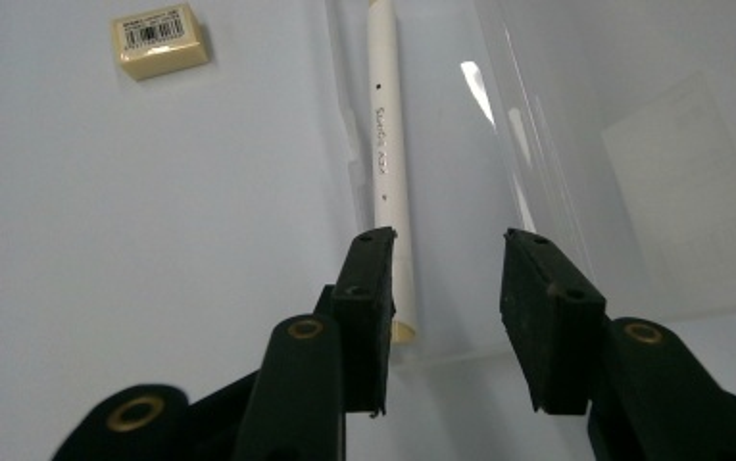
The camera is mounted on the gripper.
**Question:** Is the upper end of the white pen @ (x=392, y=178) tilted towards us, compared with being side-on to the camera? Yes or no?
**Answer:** no

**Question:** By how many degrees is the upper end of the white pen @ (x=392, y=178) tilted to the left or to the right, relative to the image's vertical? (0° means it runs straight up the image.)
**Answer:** to the left by 5°

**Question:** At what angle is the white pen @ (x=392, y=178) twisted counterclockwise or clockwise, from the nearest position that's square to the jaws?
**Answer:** counterclockwise by 6°

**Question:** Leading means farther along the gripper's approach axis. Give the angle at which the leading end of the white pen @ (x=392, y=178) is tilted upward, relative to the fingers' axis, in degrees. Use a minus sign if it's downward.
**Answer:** 59

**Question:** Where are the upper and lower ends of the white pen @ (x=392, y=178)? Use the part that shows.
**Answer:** (x=376, y=0) and (x=407, y=341)

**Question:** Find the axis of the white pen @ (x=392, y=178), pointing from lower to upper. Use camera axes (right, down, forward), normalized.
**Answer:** x=-0.07, y=-0.97, z=0.23

